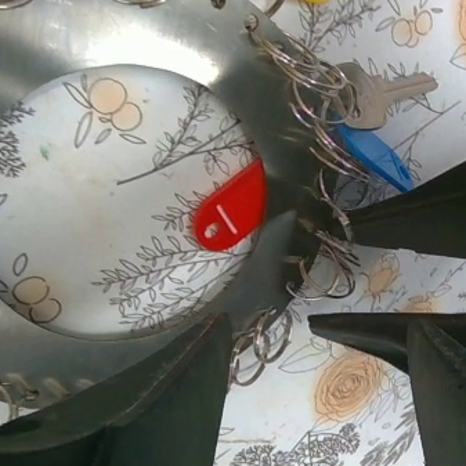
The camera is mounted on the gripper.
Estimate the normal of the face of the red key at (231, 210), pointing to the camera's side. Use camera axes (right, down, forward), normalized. (0.40, 0.34, -0.85)
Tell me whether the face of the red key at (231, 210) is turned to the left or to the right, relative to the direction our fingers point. Right.
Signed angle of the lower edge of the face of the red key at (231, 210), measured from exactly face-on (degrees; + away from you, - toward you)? 19
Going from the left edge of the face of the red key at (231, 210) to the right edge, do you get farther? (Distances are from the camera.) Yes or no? Yes.
